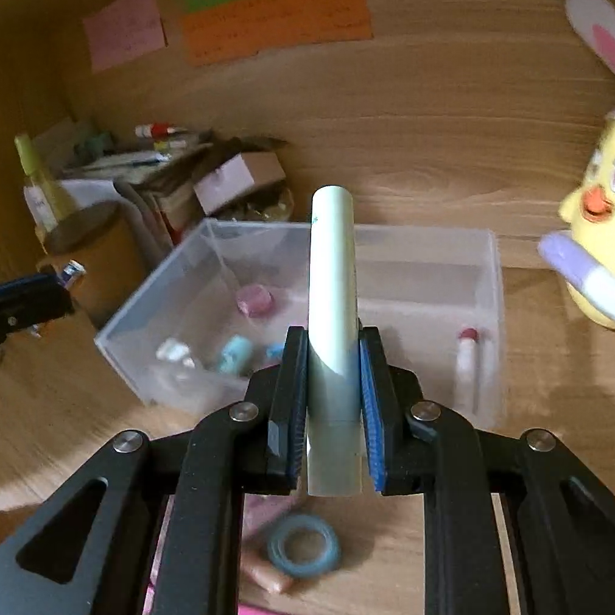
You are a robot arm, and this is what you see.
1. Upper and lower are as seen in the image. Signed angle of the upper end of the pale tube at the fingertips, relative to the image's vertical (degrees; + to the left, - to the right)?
0
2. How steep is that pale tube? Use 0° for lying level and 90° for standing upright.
25 deg.
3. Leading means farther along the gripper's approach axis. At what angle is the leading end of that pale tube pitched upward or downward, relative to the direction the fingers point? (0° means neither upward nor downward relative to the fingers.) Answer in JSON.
{"direction": "up", "degrees": 45}
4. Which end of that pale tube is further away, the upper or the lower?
Upper.
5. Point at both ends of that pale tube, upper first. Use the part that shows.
[332, 186] and [334, 495]
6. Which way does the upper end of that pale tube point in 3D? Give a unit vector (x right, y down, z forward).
x=0.02, y=-0.93, z=0.36
